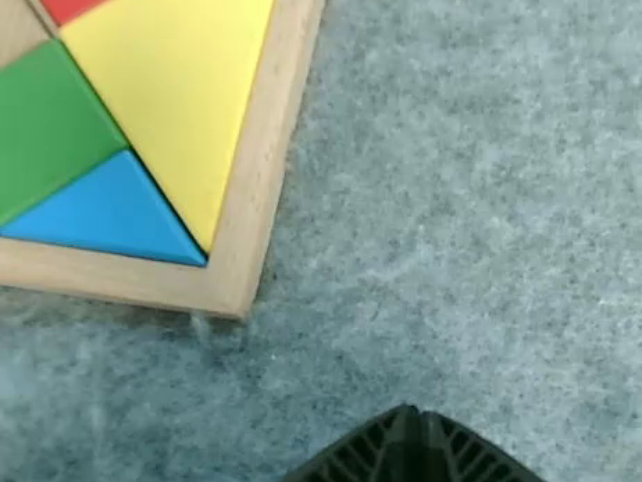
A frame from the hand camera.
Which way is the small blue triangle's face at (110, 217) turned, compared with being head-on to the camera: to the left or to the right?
left
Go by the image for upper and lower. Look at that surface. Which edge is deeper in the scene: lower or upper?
upper
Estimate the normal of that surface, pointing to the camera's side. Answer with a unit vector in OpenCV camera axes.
(-0.18, -0.28, -0.94)
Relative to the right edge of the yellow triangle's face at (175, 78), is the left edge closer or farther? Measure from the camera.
farther
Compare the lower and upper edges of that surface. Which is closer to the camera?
lower
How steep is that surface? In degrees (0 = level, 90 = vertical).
2 deg
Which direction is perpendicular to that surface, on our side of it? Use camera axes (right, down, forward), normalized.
(-0.16, -0.29, -0.94)
